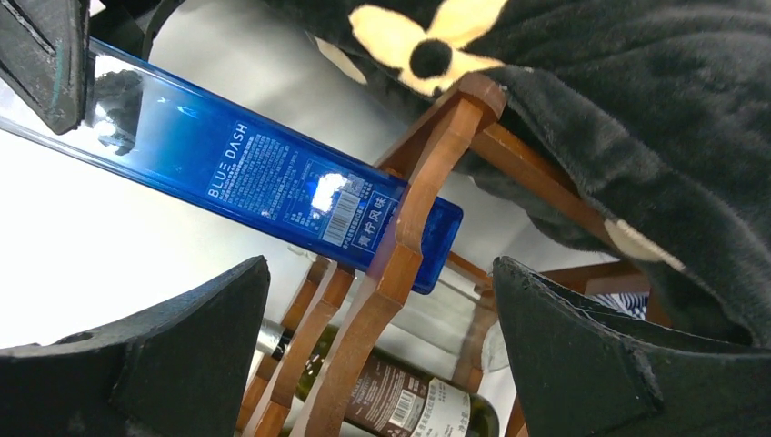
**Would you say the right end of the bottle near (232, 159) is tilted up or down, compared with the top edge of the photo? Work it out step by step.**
Ends: right (386, 230); left (12, 56)
Result: down

